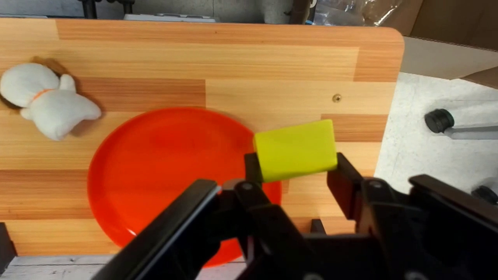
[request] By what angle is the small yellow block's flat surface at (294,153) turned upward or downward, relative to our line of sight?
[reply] 6° upward
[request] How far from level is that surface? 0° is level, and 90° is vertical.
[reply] 31°
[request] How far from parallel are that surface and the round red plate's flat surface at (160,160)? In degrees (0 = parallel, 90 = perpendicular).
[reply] 31°
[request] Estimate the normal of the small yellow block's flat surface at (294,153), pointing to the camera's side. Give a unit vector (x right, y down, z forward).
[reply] x=0.04, y=-0.14, z=-0.99
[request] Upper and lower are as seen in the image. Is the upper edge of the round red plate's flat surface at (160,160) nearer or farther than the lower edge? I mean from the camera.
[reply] nearer
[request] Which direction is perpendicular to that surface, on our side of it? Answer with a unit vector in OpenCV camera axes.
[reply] x=0.05, y=0.38, z=-0.92
